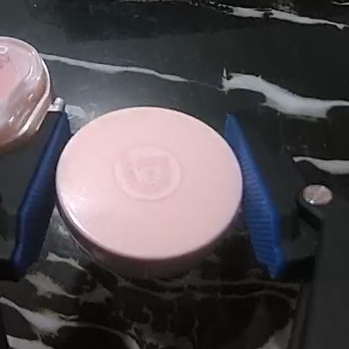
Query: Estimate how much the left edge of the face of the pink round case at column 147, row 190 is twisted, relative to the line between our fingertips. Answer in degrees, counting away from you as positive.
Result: 0
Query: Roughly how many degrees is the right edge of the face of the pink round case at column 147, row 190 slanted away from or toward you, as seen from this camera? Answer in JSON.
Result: {"direction": "away", "degrees": 1}
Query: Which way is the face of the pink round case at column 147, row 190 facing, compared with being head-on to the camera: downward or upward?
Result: Up.
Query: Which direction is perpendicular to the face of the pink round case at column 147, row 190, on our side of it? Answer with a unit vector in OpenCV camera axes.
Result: (0.07, -0.47, -0.88)
